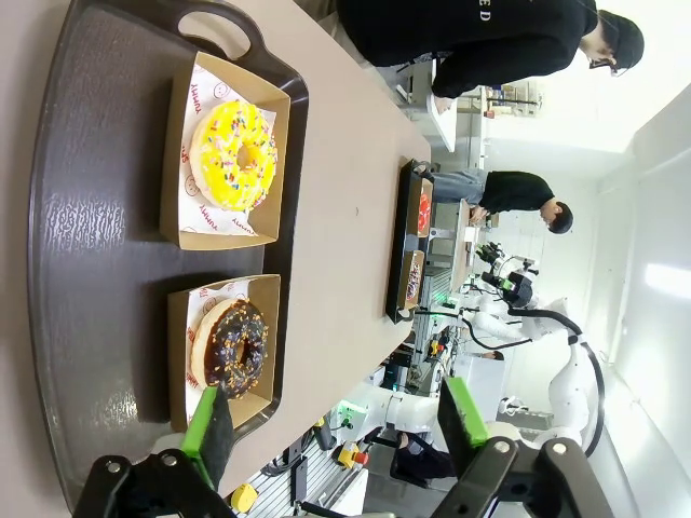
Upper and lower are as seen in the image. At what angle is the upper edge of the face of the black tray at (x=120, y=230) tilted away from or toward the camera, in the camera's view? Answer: Toward the camera by 6°
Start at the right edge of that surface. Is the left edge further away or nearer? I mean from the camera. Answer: Nearer
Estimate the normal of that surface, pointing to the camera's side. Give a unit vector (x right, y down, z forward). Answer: x=0.91, y=0.13, z=-0.40
